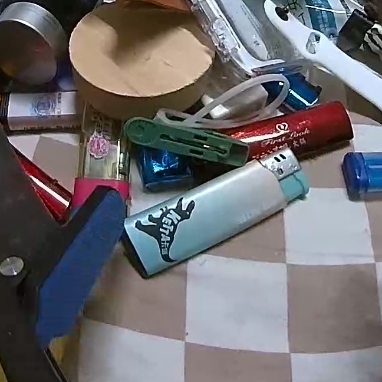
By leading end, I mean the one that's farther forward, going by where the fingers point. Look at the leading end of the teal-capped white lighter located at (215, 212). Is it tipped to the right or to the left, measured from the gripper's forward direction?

right

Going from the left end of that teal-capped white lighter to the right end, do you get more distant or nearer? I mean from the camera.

more distant

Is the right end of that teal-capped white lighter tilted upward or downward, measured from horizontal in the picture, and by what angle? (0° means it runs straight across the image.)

up by 27°

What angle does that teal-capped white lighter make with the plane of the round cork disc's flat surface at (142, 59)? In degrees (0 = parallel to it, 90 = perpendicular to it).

2°

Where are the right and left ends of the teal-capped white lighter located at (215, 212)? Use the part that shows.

(300, 166) and (127, 253)

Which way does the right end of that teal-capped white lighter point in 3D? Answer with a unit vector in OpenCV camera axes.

[0.88, -0.42, 0.21]

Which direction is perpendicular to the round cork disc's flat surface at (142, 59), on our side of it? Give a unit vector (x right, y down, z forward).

[0.08, -0.36, -0.93]

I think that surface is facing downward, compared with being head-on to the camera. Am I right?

no

